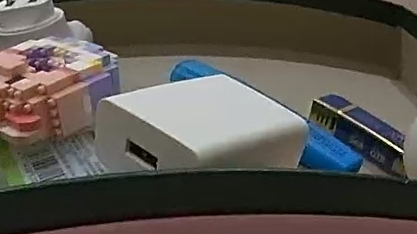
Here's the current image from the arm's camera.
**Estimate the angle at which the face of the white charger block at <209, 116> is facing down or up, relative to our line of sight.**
62 degrees up

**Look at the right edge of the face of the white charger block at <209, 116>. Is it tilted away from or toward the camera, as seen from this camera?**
Away from the camera

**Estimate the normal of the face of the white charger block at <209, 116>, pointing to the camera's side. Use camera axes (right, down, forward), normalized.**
x=0.20, y=-0.86, z=-0.47

